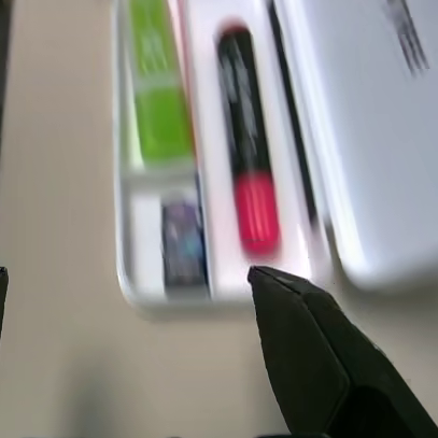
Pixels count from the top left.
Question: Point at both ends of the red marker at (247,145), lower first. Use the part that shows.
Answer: (262,255) and (230,24)

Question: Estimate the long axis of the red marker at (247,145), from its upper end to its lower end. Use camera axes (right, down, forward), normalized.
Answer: [0.10, 0.92, -0.39]

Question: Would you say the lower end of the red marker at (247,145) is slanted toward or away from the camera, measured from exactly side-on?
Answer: Toward

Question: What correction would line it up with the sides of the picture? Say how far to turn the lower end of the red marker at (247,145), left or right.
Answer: Turn it left by 8°

